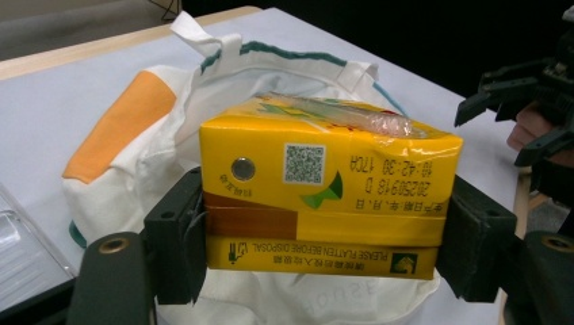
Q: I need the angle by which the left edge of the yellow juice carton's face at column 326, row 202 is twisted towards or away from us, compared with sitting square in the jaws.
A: 2 degrees away from us
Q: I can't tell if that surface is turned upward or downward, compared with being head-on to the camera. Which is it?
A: downward
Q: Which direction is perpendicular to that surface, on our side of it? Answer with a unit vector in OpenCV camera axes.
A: x=-0.04, y=0.28, z=-0.96
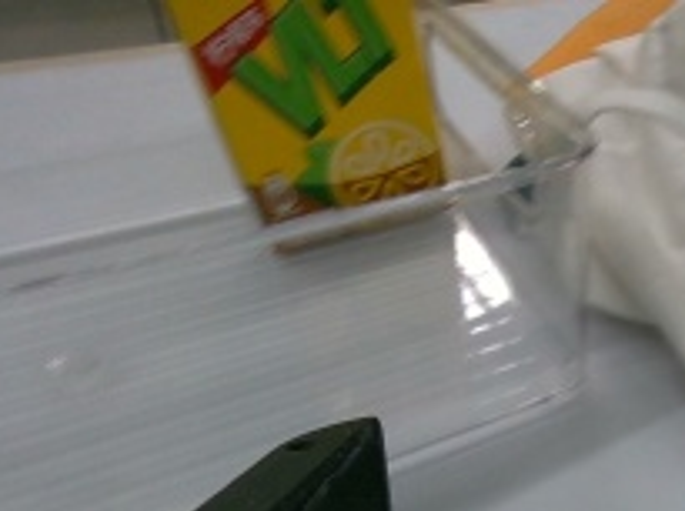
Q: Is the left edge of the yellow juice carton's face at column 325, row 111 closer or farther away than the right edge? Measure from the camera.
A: closer
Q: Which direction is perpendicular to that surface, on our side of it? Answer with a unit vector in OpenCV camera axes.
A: x=0.21, y=0.50, z=-0.84
